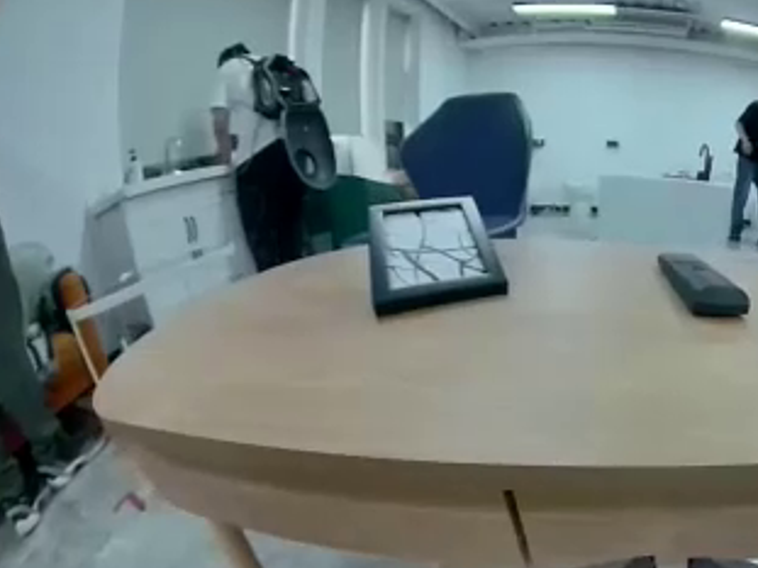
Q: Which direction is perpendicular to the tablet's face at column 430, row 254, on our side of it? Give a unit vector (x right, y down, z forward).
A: [-0.20, -0.76, -0.62]
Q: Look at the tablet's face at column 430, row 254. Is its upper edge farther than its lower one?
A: Yep
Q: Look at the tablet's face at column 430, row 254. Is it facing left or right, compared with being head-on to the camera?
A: Left
